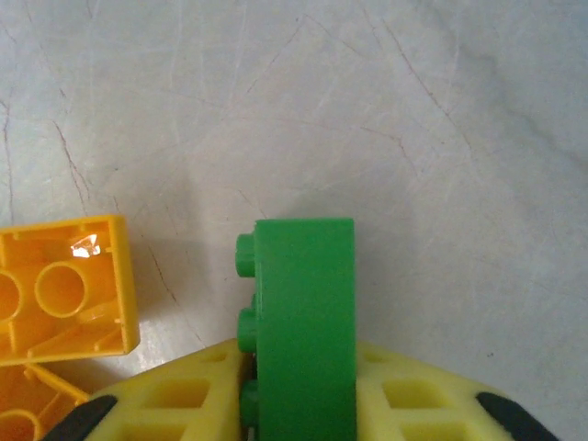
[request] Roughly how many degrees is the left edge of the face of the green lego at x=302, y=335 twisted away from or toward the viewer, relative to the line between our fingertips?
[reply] 2 degrees away from the viewer
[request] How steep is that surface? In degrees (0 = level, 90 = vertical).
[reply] 2 degrees
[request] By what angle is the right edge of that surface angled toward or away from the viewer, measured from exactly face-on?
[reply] 1 degree toward the viewer
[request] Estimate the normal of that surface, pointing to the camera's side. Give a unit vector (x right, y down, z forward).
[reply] (-0.03, -0.01, -1.00)
